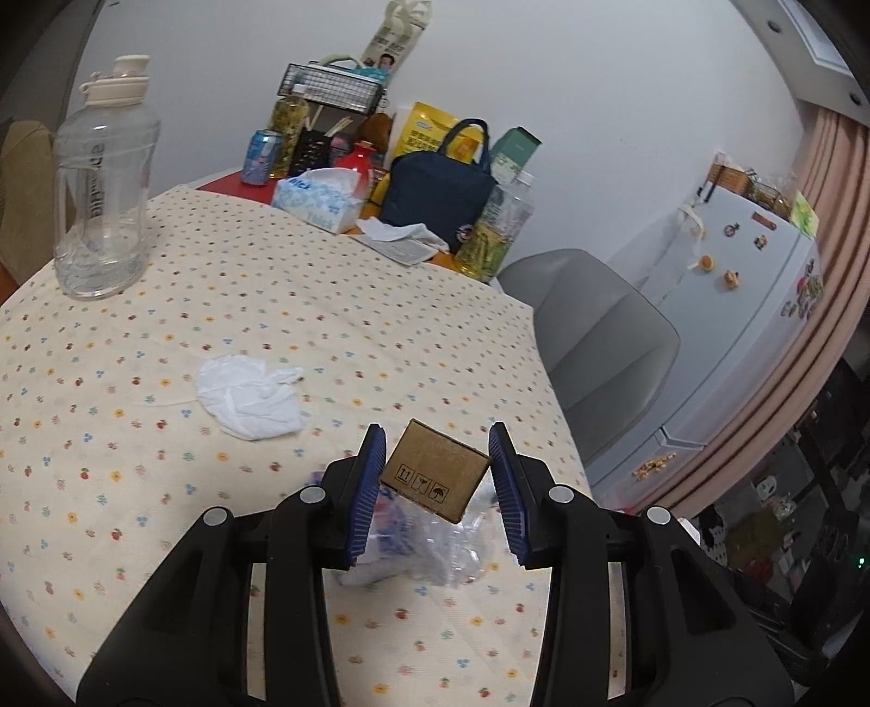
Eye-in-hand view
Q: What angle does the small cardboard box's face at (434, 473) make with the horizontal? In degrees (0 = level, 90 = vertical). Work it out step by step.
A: Normal (right, down, forward): (0.06, -0.22, -0.97)
Up: (0.43, -0.72, -0.54)
Result: 45°.
